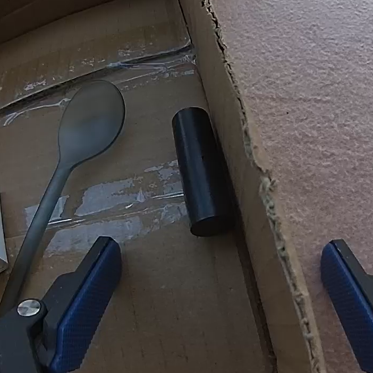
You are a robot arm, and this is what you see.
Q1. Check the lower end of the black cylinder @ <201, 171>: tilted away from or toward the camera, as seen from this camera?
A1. Toward the camera.

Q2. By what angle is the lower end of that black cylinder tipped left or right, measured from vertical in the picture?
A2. 11° right.

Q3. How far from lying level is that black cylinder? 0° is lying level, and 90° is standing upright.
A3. 4°.

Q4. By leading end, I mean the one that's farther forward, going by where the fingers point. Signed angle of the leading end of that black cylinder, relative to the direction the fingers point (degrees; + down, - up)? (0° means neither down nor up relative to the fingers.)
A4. -41

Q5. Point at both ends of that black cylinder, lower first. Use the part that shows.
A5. <214, 235> and <189, 107>

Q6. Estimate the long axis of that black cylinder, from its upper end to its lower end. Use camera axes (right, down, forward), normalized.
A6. [0.14, 0.86, -0.48]

